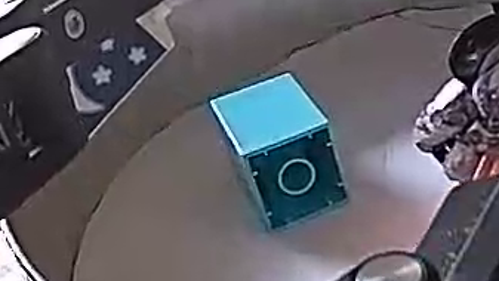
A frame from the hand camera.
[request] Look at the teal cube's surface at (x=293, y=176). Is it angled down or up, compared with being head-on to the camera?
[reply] down
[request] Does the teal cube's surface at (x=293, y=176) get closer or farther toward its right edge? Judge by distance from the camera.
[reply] farther
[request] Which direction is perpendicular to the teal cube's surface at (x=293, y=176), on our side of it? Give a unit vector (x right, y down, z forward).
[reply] (0.29, 0.47, -0.83)
